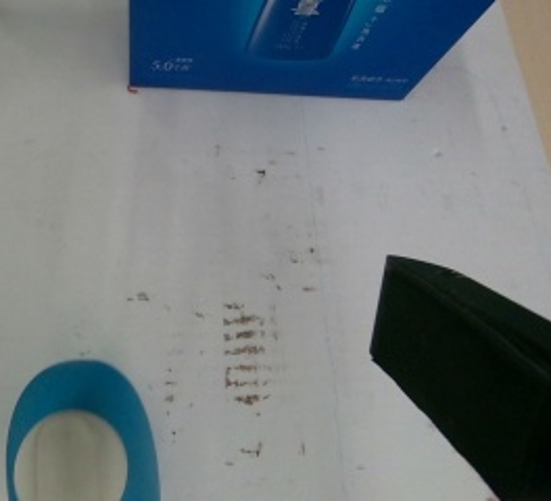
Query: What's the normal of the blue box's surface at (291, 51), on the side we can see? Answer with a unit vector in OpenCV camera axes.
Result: x=0.05, y=0.94, z=-0.35
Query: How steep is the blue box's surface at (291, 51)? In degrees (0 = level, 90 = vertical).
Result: 89°.
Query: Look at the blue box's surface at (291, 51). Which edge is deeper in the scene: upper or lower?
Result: The lower edge.
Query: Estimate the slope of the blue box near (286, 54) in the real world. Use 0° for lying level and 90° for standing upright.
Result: 4°.
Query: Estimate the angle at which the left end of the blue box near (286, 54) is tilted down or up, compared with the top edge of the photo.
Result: 0°.
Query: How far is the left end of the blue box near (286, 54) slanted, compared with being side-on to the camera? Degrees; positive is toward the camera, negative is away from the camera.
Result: 14
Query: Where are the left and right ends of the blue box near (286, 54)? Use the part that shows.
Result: (129, 53) and (476, 55)
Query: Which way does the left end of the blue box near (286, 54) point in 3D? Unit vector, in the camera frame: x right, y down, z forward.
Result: x=-0.97, y=-0.03, z=-0.23
